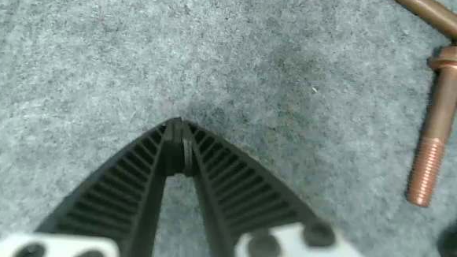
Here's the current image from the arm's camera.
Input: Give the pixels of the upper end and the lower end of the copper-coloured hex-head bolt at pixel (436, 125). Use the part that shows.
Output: (454, 45) and (418, 205)
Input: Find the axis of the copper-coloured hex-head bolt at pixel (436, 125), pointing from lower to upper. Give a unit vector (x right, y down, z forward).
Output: x=0.35, y=-0.93, z=0.10
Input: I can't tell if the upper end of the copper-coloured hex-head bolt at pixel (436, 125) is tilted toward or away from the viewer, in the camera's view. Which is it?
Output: away
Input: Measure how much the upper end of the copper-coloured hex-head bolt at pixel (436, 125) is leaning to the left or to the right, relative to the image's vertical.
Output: right by 13°
